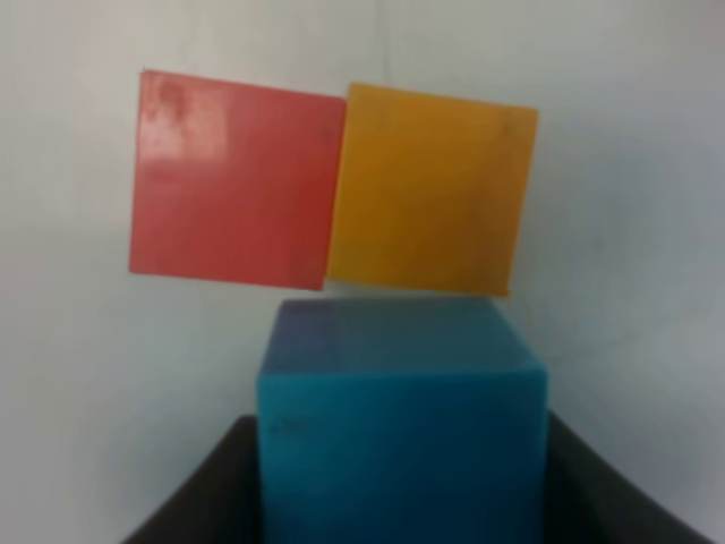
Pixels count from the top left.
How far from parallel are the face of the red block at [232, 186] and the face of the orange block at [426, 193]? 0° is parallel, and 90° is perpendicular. 3 degrees
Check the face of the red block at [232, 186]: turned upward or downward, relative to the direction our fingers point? up
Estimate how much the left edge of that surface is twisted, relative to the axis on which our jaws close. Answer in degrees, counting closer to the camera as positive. 2
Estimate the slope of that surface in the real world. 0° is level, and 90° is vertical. 4 degrees
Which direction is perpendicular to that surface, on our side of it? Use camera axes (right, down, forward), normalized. (0.06, 0.12, -0.99)
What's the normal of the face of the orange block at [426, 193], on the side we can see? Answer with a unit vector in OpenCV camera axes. (0.10, 0.16, -0.98)
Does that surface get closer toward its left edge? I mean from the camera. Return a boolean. true
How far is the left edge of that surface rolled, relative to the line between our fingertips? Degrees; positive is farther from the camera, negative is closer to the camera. -4
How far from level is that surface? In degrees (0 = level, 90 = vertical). 1 degree
